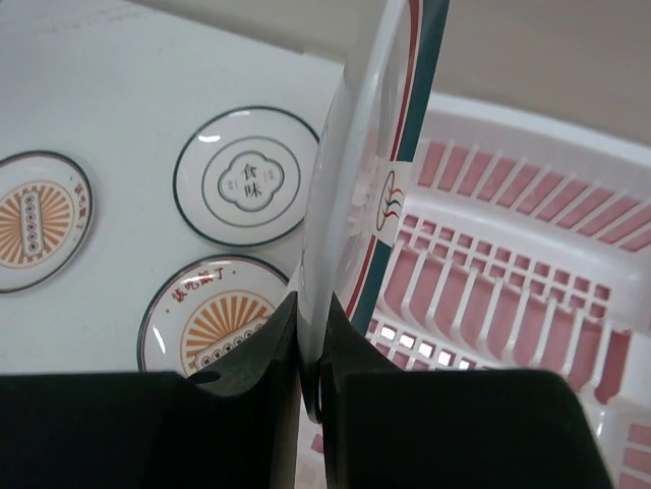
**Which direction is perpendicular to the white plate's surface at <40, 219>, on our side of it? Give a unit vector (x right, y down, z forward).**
(-0.09, -0.30, -0.95)

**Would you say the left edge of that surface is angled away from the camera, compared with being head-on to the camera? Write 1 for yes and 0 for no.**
1

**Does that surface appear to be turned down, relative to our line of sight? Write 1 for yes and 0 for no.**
0

